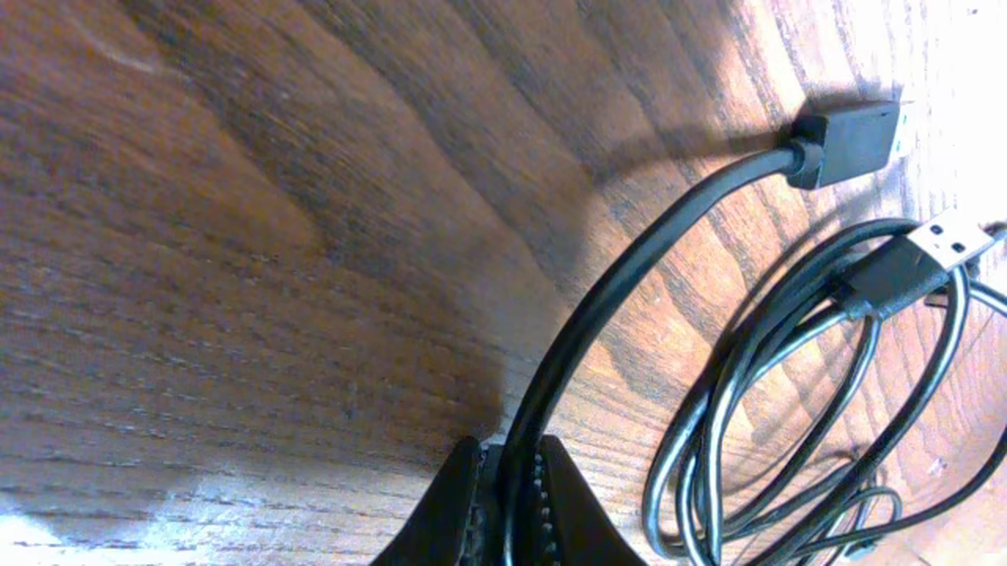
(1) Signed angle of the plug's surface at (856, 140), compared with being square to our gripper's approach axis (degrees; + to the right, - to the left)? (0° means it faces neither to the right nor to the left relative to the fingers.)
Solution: 32
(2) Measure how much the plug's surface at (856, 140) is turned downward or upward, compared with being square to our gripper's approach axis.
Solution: downward by 4°
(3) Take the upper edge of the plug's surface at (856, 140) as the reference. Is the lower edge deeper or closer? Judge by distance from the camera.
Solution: deeper
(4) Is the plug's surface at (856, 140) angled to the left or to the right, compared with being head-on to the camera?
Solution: to the right
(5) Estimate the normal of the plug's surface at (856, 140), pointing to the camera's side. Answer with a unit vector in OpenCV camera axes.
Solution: (0.52, 0.43, -0.74)
